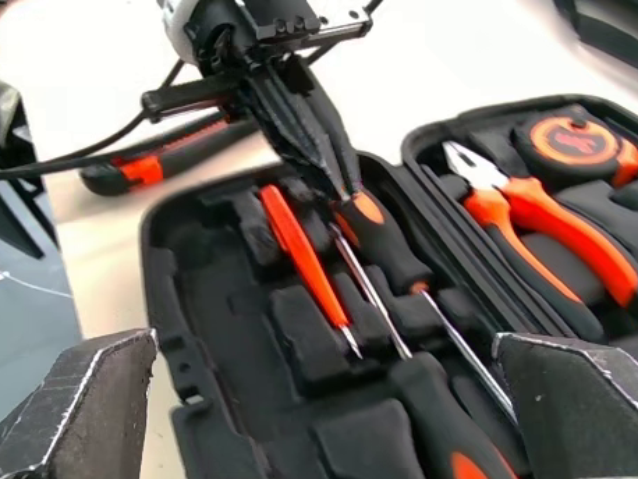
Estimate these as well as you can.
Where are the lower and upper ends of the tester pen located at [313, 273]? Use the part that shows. [360, 358] and [264, 186]
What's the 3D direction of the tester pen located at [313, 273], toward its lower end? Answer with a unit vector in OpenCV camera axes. [0.39, 0.65, -0.66]
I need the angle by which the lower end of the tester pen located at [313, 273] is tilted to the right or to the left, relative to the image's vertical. to the right by 29 deg
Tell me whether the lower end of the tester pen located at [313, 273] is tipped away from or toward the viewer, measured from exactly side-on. toward the viewer
